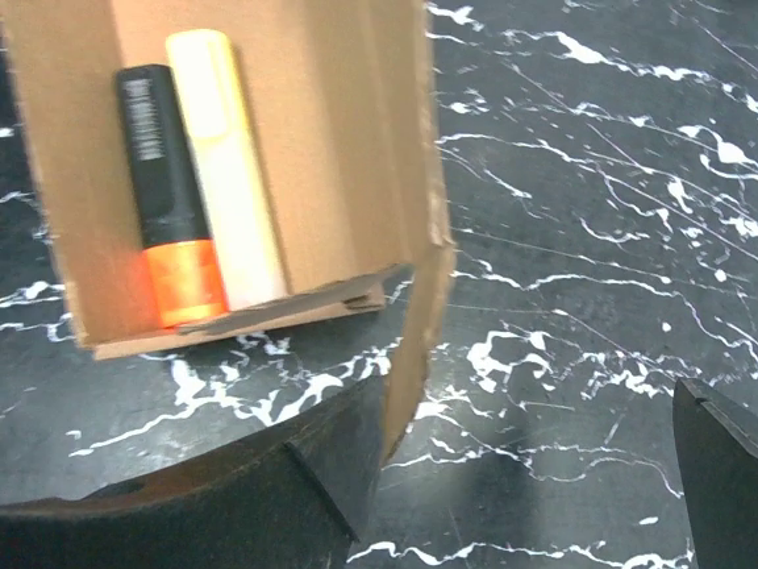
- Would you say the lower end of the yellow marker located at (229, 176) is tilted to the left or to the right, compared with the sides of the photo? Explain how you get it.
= Ends: lower (259, 305); upper (195, 30)
Result: right
